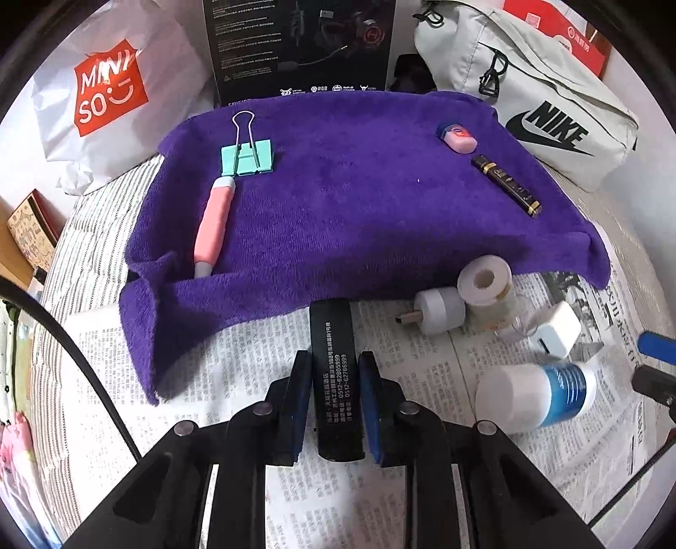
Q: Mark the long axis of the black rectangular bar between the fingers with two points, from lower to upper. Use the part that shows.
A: (341, 462) and (329, 299)
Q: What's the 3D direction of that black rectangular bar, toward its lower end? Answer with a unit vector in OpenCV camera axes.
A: [0.08, 0.89, -0.45]
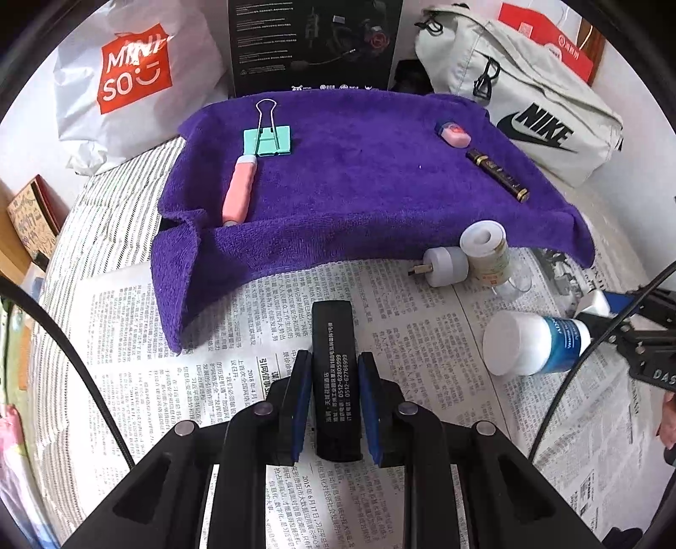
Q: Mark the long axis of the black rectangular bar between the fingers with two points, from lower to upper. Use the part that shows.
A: (339, 462) and (333, 300)
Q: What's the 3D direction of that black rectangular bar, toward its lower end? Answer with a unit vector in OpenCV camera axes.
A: [0.04, 0.84, -0.54]
